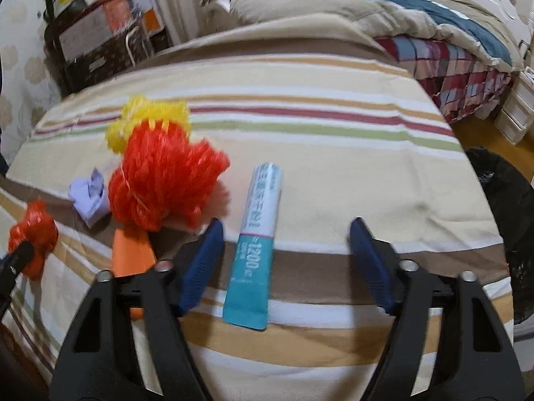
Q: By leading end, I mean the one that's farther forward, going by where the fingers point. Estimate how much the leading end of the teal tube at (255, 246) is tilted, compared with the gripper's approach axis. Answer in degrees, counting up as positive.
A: 43
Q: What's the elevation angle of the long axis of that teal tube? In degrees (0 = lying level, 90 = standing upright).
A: 5°
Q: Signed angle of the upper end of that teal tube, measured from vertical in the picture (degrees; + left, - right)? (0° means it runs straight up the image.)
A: -9
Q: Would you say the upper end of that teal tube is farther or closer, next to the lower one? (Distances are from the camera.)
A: farther
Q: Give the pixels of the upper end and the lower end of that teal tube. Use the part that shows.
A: (270, 163) and (243, 328)
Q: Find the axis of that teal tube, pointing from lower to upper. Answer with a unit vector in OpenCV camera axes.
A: [0.15, -0.91, 0.38]
